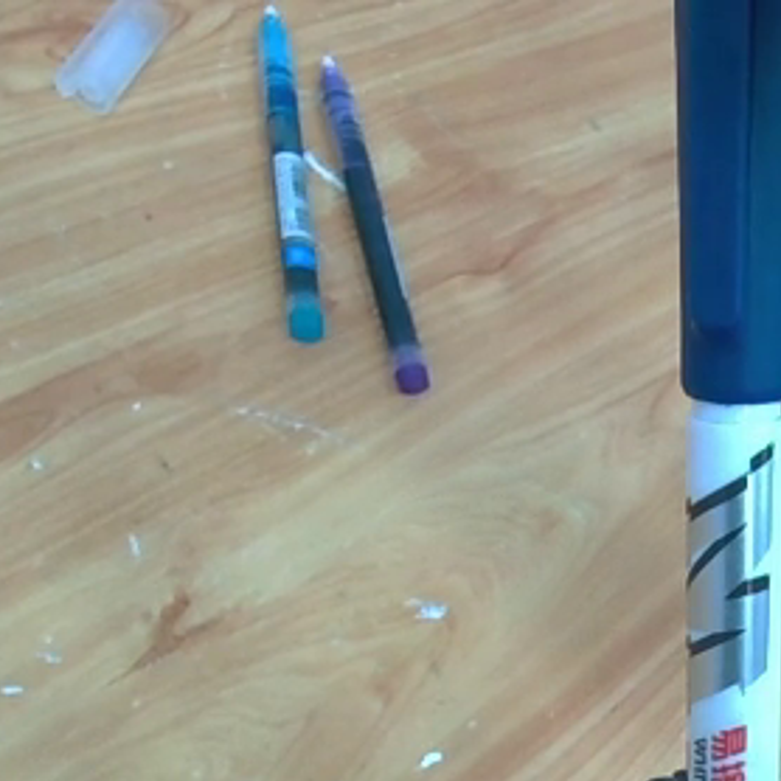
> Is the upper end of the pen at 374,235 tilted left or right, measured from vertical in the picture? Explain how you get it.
Ends: upper 327,57; lower 416,394
Result: Left
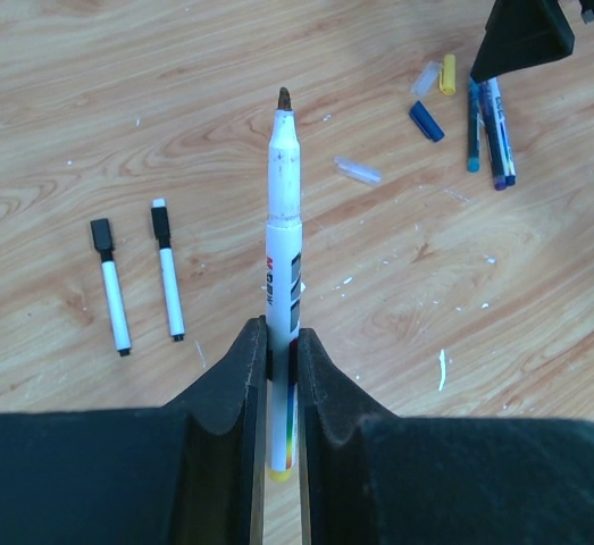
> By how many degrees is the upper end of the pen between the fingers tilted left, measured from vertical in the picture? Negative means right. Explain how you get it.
Ends: upper 283,87; lower 283,480
Result: 0
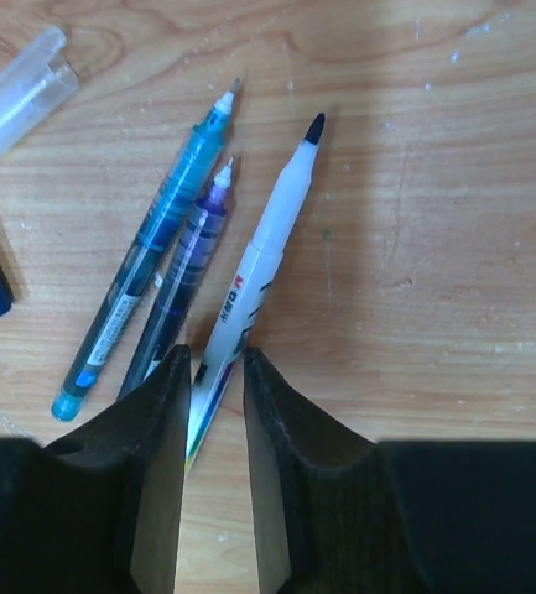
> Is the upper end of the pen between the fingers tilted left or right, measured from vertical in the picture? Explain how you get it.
Ends: upper 320,113; lower 176,465
Result: Right
